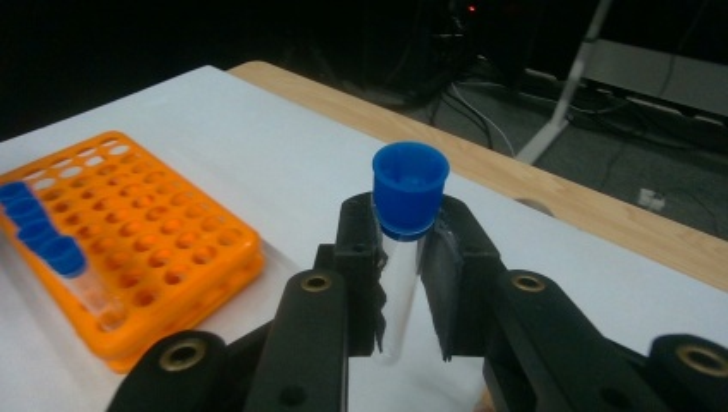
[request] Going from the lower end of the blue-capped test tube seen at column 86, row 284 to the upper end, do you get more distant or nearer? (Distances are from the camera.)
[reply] Nearer.
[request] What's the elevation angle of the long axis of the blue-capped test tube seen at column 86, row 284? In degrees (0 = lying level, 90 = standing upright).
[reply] 84°.
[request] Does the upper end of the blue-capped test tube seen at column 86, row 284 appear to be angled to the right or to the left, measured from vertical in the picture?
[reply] To the left.
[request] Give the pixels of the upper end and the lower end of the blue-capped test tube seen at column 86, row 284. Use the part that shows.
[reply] column 50, row 240 and column 119, row 325
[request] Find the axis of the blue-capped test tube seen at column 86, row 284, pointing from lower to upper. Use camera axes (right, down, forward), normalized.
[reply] x=0.11, y=-0.69, z=-0.72
